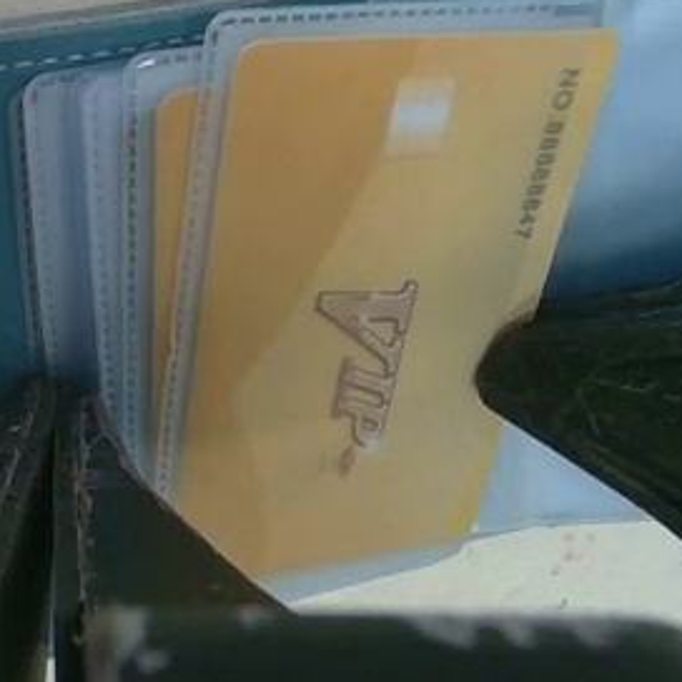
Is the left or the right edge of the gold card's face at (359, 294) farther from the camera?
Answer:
Right.
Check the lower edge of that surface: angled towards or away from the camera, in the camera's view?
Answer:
Away.
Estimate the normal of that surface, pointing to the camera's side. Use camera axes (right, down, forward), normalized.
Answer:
[0.41, 0.52, -0.75]
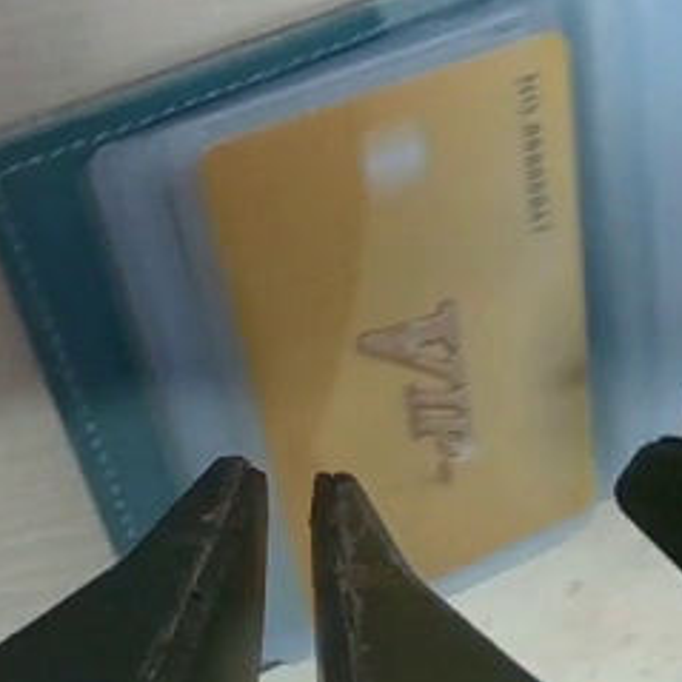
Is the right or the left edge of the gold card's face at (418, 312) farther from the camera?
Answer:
Right.
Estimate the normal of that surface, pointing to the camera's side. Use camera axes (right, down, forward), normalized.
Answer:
[0.39, 0.41, -0.82]
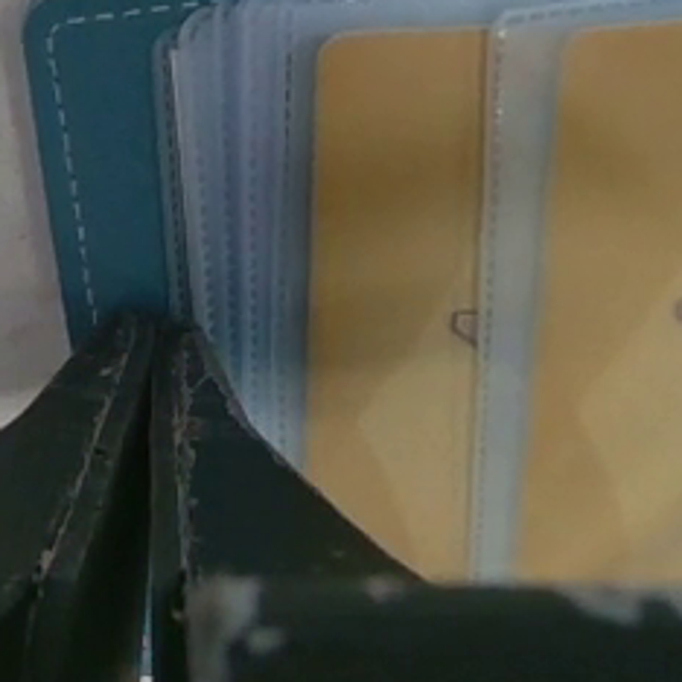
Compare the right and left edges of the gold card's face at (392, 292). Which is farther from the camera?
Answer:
Right.
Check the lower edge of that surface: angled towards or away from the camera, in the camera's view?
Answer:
Away.
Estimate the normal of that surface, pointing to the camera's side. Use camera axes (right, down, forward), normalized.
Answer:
[0.17, 0.60, -0.78]
